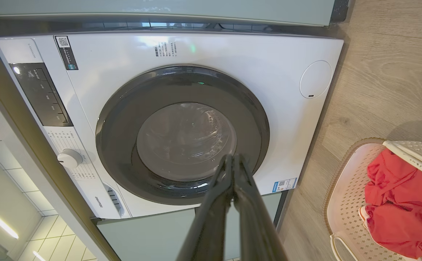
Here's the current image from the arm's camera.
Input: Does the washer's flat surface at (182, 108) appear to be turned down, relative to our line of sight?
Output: yes
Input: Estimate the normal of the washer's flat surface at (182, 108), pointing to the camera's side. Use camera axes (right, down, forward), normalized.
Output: x=0.11, y=0.50, z=-0.86
